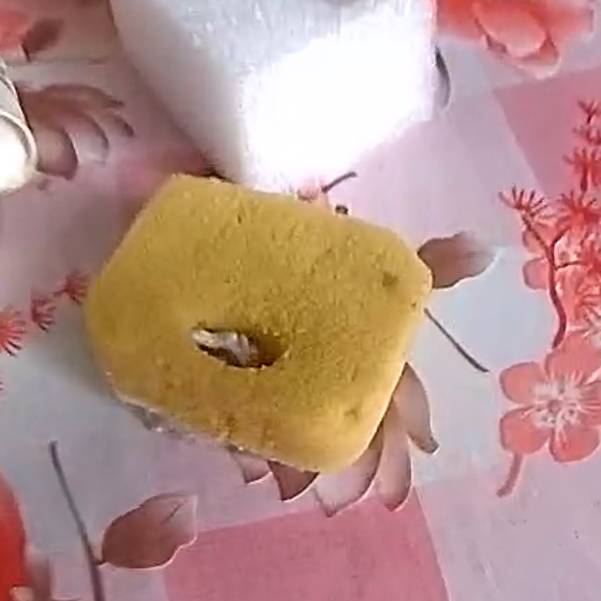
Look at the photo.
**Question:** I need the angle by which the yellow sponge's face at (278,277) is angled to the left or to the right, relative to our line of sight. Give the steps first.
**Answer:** Normal (right, down, forward): x=-0.01, y=-0.49, z=-0.87
Result: 2 degrees to the left

